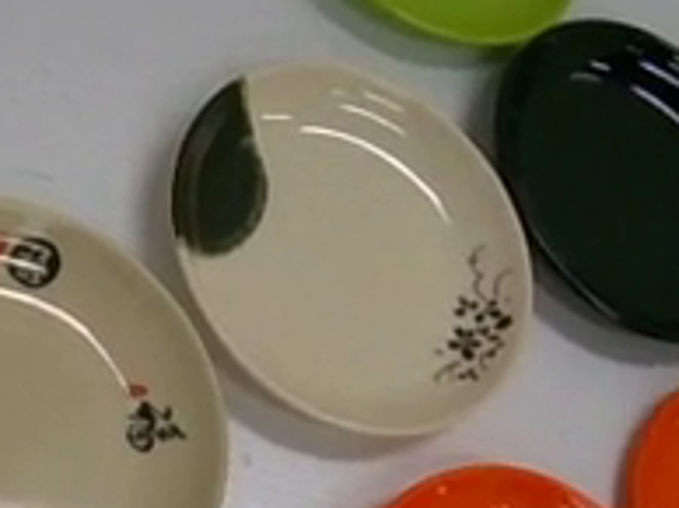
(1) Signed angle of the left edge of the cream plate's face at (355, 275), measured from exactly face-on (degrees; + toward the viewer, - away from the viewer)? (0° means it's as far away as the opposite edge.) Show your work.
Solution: Normal (right, down, forward): x=0.47, y=-0.43, z=-0.77
Result: 32
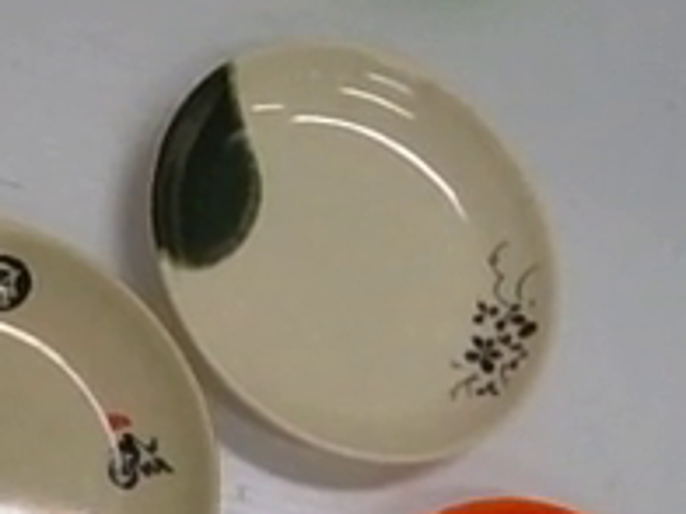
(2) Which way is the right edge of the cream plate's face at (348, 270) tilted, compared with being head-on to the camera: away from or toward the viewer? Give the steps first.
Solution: Normal (right, down, forward): x=0.46, y=-0.42, z=-0.78
Result: Away.
